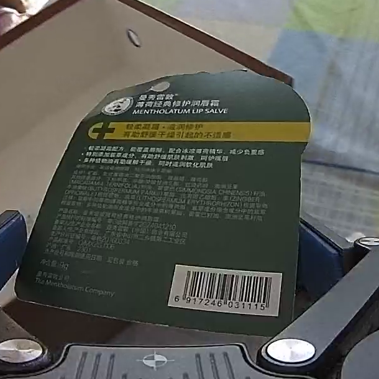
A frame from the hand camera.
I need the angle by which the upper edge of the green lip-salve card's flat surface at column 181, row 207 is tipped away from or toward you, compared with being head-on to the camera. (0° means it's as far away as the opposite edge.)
30° away from me

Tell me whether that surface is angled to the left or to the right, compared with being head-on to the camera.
to the left

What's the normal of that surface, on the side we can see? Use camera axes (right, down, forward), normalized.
[-0.14, -0.53, -0.84]

